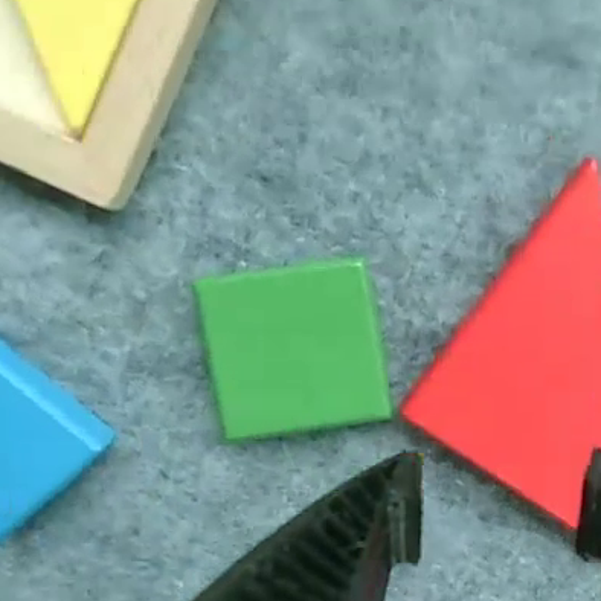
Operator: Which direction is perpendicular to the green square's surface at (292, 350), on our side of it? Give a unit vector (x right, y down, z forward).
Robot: (-0.15, 0.12, -0.98)
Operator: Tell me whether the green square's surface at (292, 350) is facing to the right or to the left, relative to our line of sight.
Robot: to the left
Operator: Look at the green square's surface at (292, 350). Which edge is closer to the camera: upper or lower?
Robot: the upper edge
